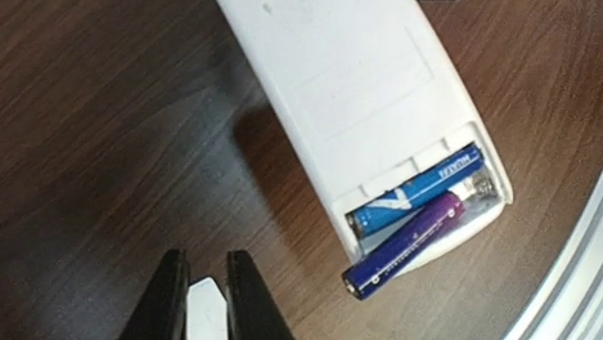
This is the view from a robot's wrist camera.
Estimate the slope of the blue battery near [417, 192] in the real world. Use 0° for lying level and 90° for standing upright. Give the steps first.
Ends: right [481, 152]; left [352, 228]
Axis, left to right (right, down, forward): x=0.88, y=-0.46, z=-0.11
Up: x=0.06, y=-0.15, z=-0.99
Result: 13°

